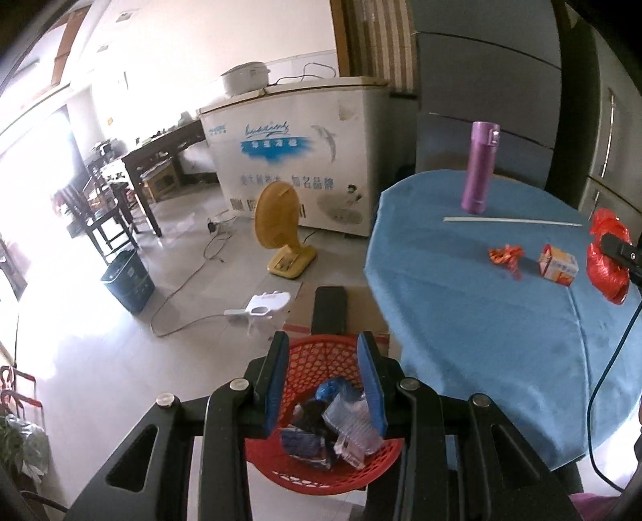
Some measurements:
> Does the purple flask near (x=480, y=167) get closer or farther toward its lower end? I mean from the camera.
farther
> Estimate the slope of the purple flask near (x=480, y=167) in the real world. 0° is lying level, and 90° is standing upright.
88 degrees
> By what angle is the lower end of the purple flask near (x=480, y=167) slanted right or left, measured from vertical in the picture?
left by 9 degrees
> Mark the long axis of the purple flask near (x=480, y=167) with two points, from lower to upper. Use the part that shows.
(x=471, y=213) and (x=485, y=120)
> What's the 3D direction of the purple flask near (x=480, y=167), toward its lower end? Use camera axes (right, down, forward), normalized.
(0.14, 0.73, 0.66)
